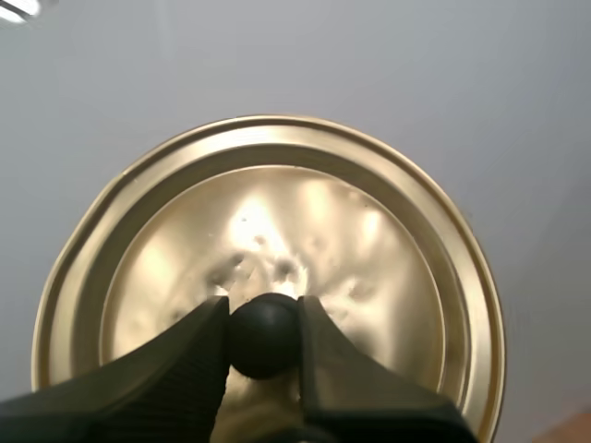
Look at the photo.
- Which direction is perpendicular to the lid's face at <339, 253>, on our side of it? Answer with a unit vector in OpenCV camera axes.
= (-0.04, -0.14, -0.99)
